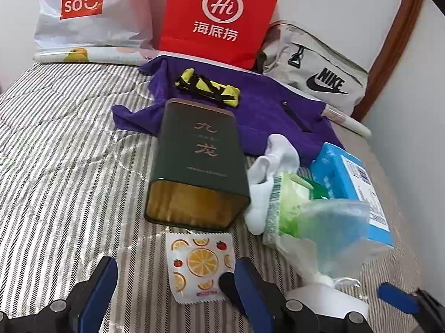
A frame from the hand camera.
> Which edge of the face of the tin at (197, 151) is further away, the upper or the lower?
upper
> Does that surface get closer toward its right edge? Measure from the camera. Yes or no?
no
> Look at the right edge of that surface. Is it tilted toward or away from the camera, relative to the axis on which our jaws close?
away
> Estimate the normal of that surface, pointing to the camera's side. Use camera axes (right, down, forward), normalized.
[0.34, -0.67, -0.66]
